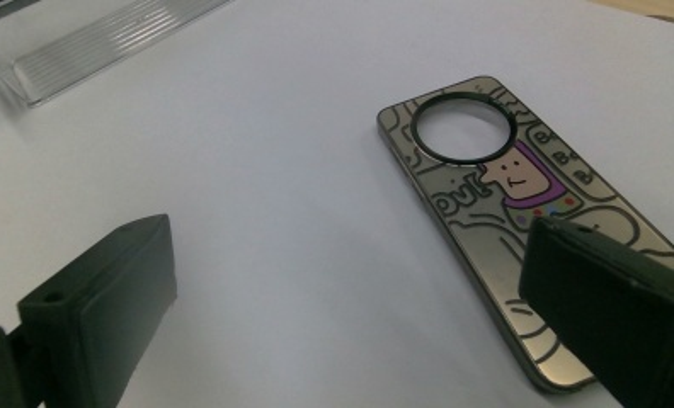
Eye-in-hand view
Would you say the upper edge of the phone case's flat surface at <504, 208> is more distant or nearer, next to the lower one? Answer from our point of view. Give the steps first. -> Normal (right, down, forward): x=-0.12, y=-0.56, z=-0.82
Result: More distant
